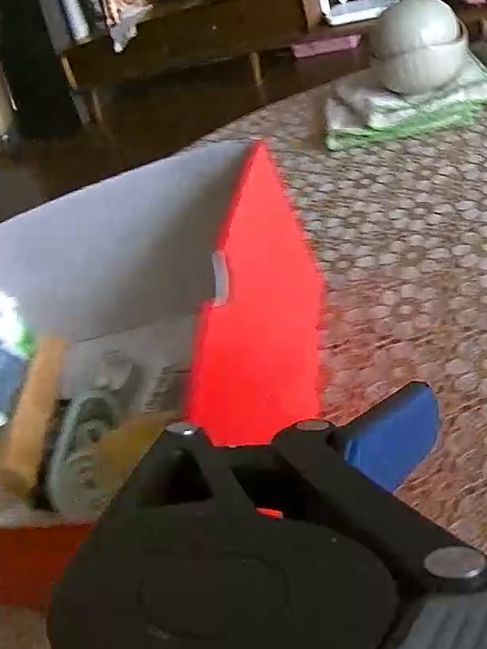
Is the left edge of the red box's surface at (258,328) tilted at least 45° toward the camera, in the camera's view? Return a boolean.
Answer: true
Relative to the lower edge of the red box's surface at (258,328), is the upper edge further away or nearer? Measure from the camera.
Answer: further away
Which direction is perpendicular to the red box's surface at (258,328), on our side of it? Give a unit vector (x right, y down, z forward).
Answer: [0.88, -0.20, -0.43]
